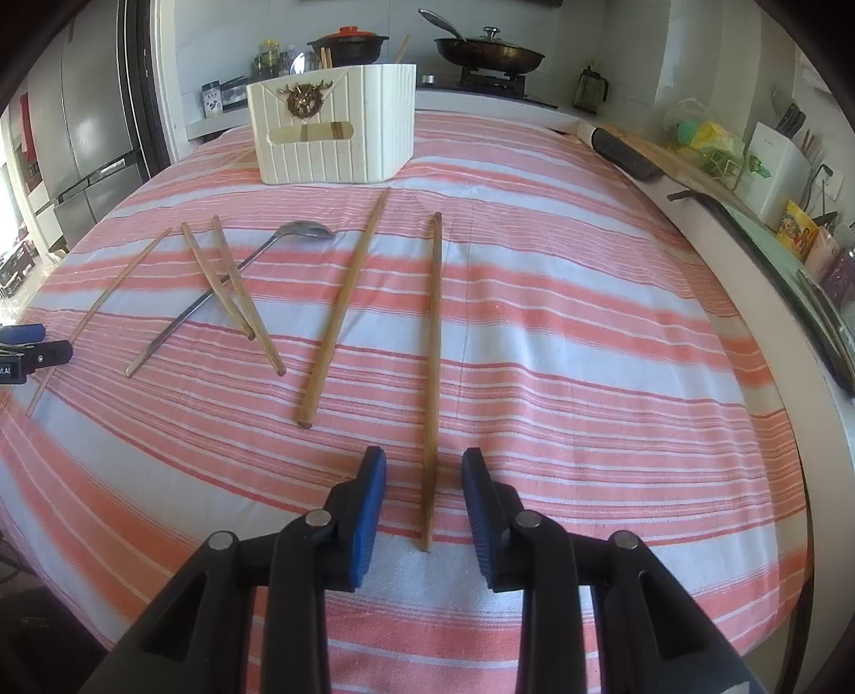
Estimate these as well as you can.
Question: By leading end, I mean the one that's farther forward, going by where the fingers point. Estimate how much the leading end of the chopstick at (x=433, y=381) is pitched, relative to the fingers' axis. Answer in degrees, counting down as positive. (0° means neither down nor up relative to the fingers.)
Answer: -38

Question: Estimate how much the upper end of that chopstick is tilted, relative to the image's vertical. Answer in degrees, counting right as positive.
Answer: 2

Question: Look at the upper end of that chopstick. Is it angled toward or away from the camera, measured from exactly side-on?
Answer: away

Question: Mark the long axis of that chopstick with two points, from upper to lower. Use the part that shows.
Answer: (x=438, y=212) and (x=425, y=551)

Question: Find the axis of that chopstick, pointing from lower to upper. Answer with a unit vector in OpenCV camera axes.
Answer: x=0.04, y=-0.76, z=0.65

